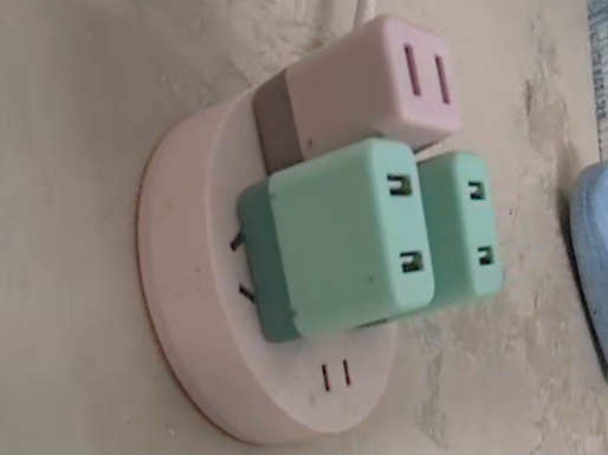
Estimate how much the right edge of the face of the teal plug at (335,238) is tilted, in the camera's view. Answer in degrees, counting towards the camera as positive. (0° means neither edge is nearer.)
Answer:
30
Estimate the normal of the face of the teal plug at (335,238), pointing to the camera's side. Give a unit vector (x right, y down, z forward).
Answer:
x=-0.53, y=0.00, z=-0.85
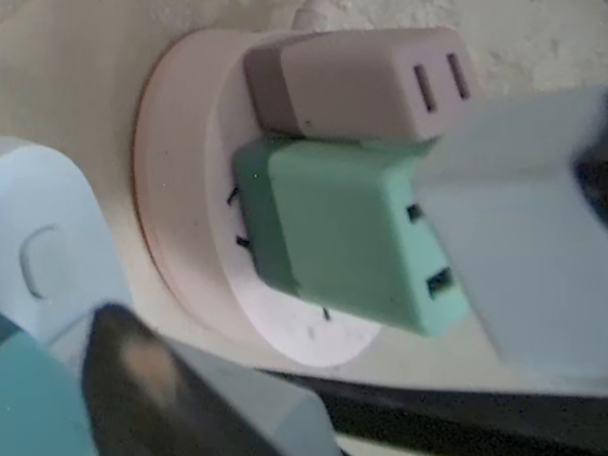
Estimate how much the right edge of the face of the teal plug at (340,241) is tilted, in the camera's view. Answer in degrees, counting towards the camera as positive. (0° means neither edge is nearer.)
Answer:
32
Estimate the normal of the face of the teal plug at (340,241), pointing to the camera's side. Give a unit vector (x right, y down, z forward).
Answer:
x=-0.52, y=0.33, z=-0.79
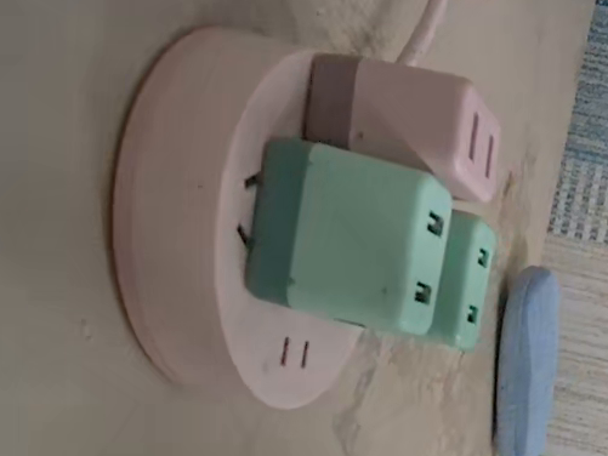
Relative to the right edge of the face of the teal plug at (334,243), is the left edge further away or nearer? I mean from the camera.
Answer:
further away
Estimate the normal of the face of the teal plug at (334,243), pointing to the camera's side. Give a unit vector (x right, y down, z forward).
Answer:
x=-0.41, y=-0.17, z=-0.90
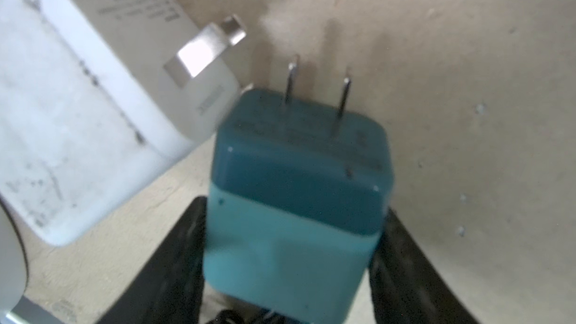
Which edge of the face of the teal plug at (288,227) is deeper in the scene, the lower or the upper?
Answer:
lower
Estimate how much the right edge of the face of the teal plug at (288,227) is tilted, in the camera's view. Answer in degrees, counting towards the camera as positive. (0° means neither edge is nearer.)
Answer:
10
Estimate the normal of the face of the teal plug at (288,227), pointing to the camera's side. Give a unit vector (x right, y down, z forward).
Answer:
x=-0.14, y=0.56, z=-0.82
